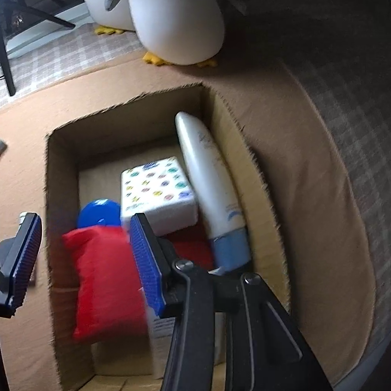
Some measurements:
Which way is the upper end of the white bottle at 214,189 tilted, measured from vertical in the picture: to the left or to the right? to the left
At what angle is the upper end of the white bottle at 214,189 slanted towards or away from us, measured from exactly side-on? away from us by 13 deg
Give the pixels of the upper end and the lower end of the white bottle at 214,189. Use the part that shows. 181,111 and 237,271
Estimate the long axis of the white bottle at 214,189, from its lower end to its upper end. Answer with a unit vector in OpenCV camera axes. [-0.33, -0.92, 0.21]
